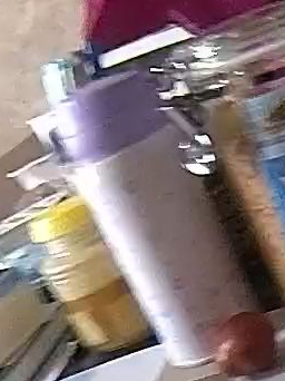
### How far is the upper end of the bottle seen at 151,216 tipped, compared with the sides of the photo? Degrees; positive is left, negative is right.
27

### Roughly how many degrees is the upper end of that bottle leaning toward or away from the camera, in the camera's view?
13° toward the camera

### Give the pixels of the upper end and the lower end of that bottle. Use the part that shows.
84,83 and 222,351

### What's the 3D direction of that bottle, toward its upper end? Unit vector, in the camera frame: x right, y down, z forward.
x=-0.46, y=-0.87, z=-0.19

